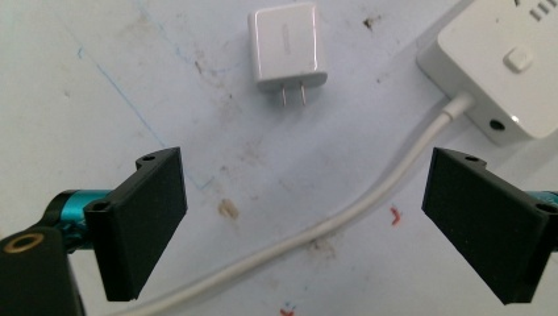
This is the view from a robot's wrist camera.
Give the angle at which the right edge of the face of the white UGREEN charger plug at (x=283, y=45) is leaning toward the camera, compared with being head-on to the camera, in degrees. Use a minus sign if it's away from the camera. 5
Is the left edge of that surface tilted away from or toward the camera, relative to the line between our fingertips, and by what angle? 5 degrees away from the camera
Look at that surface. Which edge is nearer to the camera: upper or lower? The lower edge
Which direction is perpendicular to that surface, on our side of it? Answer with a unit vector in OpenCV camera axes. x=-0.09, y=-0.07, z=-0.99
